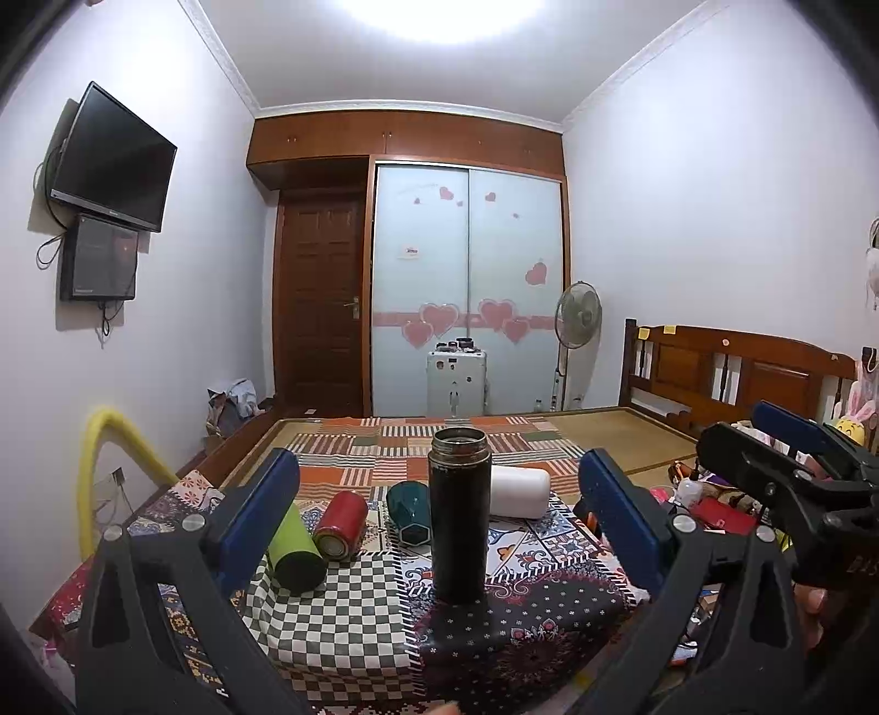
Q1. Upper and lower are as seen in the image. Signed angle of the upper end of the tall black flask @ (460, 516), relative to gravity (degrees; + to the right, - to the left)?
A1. 0

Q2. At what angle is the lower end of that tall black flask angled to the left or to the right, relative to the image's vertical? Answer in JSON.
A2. {"direction": "left", "degrees": 2}

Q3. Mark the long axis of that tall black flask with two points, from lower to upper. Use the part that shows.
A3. (456, 604) and (461, 425)

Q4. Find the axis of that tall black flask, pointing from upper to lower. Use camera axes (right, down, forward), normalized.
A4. (0.00, 1.00, 0.06)

